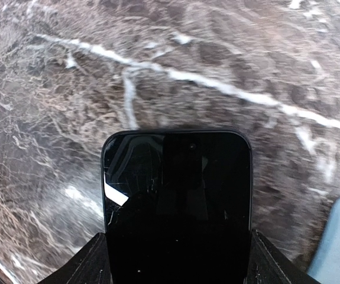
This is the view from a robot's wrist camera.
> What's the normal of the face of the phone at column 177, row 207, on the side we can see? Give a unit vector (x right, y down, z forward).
[-0.05, -0.11, -0.99]
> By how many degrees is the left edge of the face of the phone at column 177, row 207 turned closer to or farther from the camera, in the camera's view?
farther from the camera by 1°
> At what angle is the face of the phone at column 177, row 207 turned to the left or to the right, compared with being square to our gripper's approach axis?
0°
